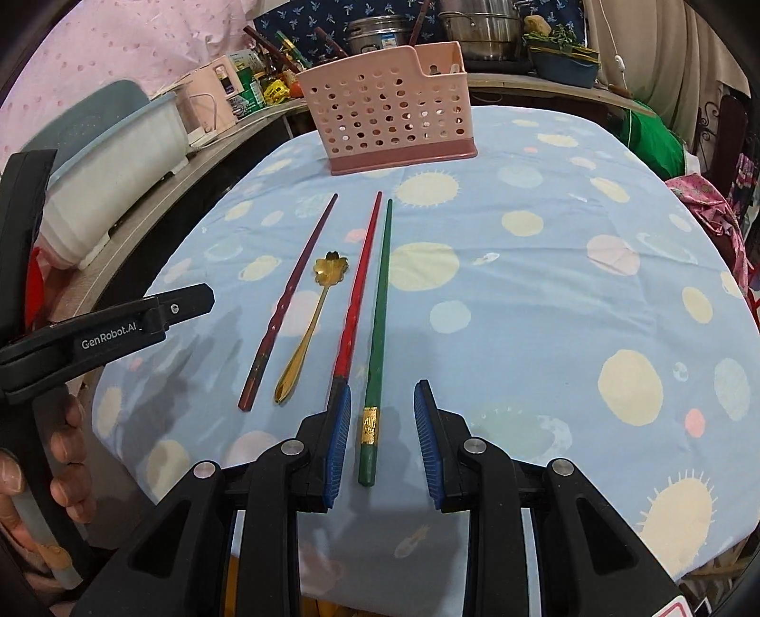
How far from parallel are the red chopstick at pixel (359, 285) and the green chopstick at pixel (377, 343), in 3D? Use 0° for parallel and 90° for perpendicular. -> 2°
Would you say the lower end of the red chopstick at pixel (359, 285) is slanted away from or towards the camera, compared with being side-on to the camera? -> towards
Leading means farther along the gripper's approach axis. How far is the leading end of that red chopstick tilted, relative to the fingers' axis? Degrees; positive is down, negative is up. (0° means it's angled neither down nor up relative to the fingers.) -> -38
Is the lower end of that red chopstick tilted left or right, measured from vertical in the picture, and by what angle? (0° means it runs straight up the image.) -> 12° left
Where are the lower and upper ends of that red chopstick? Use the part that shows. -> (340, 379) and (379, 192)
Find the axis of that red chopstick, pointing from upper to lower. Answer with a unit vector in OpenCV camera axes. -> [-0.10, 0.77, -0.63]
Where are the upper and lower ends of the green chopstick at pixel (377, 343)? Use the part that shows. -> (390, 199) and (365, 487)
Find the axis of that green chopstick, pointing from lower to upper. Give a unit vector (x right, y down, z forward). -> [0.07, -0.77, 0.64]
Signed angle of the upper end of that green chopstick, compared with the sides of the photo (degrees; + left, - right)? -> -5
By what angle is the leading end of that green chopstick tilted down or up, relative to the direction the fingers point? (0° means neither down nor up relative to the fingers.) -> 37° up
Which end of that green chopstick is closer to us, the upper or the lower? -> lower
